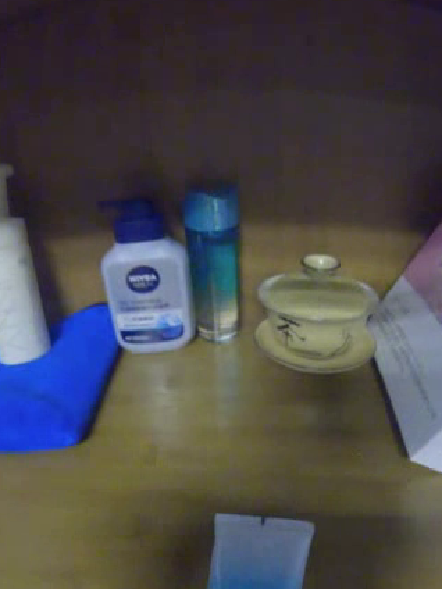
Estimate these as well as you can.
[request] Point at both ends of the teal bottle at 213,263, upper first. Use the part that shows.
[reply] 204,186 and 223,342
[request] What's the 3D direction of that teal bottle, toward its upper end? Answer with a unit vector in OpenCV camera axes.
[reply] (-0.09, -0.87, -0.49)
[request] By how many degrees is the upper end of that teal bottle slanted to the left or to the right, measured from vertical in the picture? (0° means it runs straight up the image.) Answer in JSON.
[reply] {"direction": "left", "degrees": 7}
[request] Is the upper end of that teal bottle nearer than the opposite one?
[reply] Yes.
